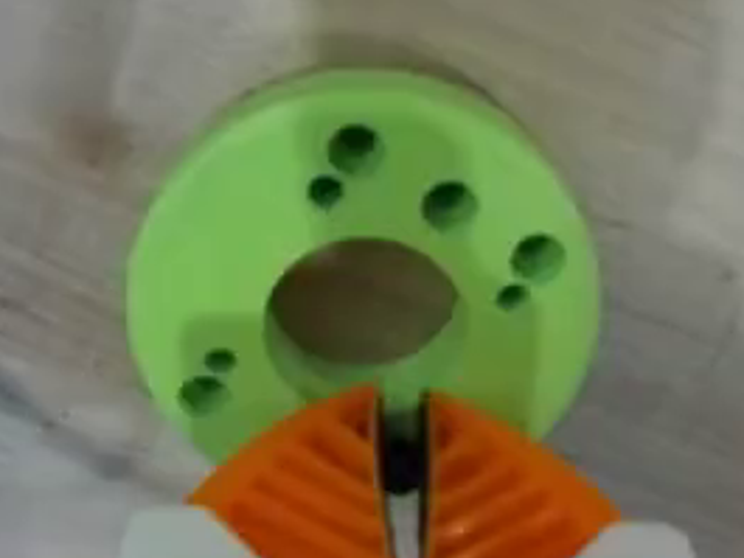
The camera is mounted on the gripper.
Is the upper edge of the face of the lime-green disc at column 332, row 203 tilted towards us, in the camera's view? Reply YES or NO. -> YES
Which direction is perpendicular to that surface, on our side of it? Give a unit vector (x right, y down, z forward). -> [0.01, 0.41, -0.91]
